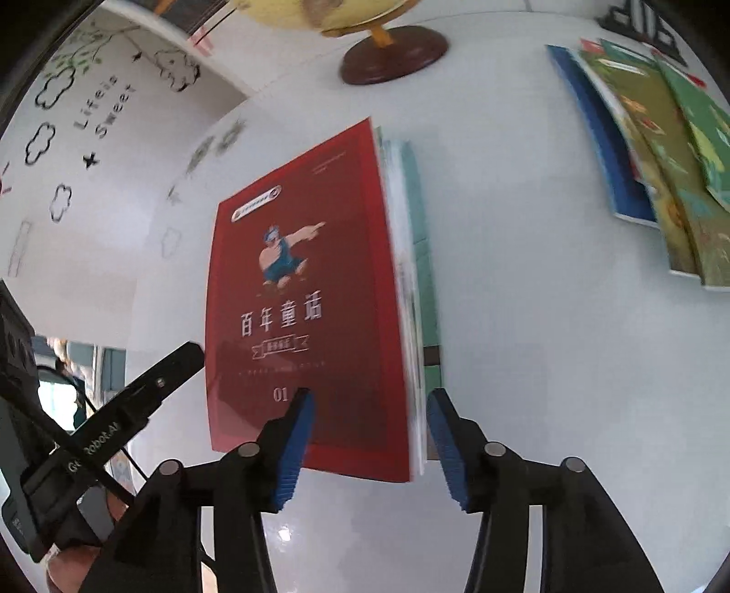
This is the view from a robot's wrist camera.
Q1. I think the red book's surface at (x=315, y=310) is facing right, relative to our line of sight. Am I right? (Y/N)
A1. N

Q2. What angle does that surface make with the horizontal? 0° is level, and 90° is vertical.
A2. 0 degrees

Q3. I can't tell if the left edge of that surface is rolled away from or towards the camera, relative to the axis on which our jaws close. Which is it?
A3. away

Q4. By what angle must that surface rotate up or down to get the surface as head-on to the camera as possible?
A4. turn it 14 degrees down

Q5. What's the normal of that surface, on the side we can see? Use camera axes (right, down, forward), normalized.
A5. [-0.46, -0.24, -0.85]

